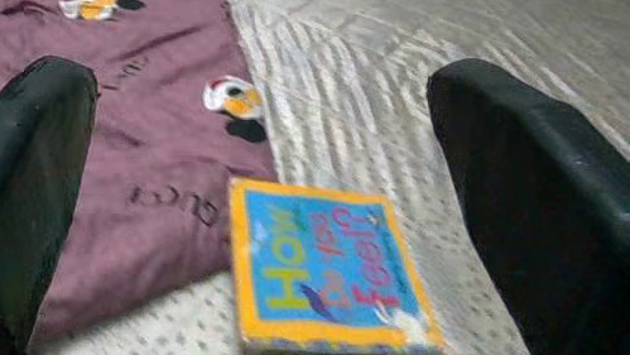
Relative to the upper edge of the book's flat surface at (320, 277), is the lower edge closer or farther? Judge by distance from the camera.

Closer

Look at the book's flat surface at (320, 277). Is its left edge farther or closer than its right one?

Closer

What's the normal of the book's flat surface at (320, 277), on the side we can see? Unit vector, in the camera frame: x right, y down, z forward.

[0.36, -0.65, -0.67]

